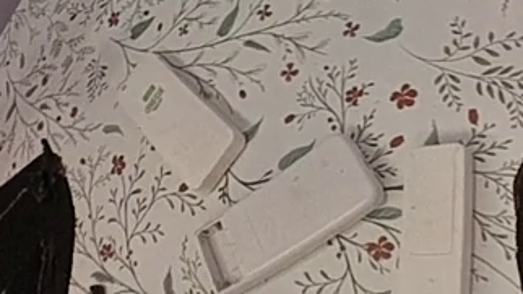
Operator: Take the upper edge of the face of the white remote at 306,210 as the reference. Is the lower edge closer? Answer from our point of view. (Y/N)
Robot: Y
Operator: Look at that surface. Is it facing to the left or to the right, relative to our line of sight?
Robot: to the left
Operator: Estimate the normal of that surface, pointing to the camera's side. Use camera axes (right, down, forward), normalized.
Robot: [-0.57, -0.26, -0.78]
